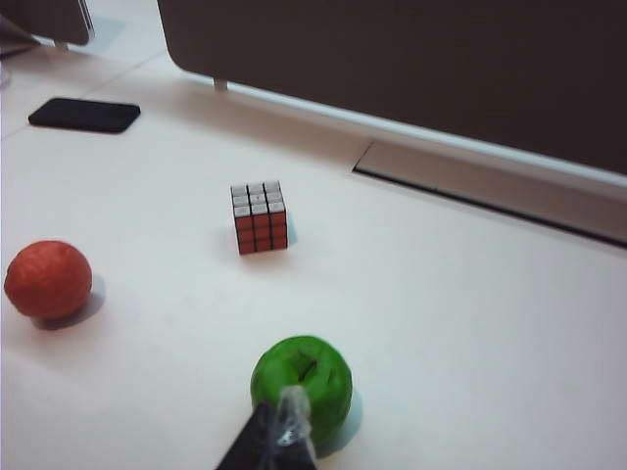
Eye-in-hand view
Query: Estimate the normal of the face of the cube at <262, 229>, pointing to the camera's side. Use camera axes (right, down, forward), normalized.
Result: (0.23, 0.66, -0.71)
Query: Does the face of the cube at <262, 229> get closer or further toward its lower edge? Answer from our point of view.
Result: further
